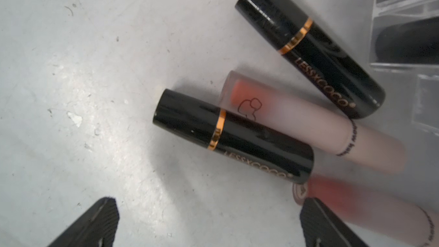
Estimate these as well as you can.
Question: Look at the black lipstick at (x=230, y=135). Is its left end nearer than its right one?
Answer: Yep.

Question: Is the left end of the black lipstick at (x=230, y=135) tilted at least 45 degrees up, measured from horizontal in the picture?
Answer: Nope.

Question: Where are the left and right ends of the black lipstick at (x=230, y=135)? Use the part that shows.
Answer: (x=157, y=104) and (x=311, y=170)

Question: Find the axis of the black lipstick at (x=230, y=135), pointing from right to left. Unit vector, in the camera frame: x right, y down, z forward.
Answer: (-0.92, -0.36, -0.13)

